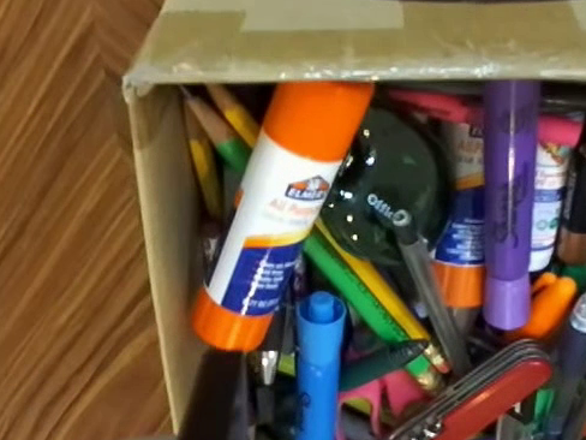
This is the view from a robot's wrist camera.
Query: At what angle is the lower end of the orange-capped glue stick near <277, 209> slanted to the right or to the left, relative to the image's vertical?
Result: 22 deg left
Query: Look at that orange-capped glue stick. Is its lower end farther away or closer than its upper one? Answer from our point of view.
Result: farther away
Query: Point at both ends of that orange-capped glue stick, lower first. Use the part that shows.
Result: <222, 350> and <334, 66>
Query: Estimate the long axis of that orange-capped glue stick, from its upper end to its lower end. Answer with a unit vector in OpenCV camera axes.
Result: (-0.34, 0.82, 0.46)
